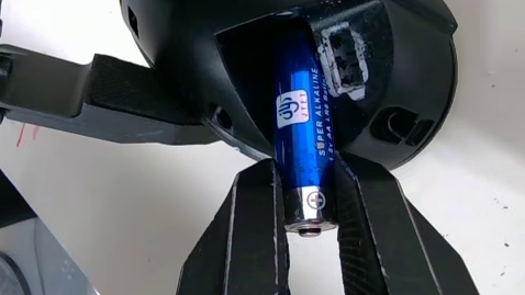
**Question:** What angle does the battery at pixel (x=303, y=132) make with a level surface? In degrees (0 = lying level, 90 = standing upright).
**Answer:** 25 deg

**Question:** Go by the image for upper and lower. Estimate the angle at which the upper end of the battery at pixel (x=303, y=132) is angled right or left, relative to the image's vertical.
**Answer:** 4 deg left

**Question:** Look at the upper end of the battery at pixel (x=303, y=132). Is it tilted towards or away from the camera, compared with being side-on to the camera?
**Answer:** away

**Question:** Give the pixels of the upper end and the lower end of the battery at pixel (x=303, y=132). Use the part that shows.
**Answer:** (x=295, y=28) and (x=311, y=235)

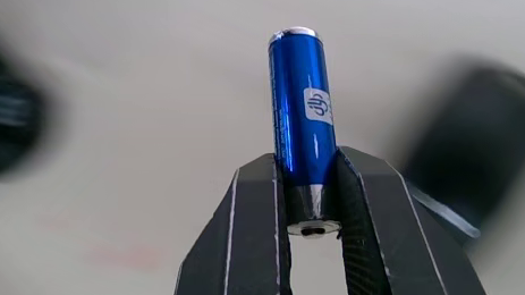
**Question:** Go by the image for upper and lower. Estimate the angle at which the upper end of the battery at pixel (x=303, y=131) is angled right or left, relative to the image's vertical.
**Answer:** 5 deg left

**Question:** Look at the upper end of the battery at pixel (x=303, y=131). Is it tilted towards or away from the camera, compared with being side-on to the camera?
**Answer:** away

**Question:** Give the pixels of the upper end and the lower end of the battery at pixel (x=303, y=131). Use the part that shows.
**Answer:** (x=294, y=27) and (x=312, y=235)

